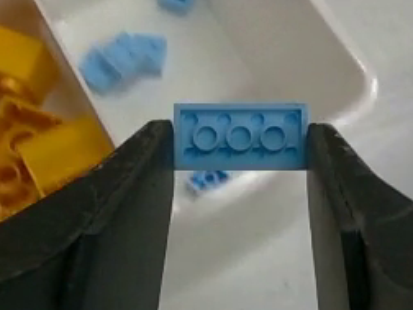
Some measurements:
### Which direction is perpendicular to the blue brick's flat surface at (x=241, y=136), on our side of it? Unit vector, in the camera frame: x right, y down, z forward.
x=-0.06, y=-0.10, z=-0.99

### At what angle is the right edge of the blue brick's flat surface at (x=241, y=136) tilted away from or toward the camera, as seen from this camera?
toward the camera by 1°

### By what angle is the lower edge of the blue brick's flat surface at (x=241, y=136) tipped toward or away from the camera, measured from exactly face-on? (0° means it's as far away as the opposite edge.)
toward the camera by 7°

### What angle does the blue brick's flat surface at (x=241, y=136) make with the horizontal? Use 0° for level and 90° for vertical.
9°

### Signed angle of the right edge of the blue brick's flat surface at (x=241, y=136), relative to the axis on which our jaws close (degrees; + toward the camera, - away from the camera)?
-3

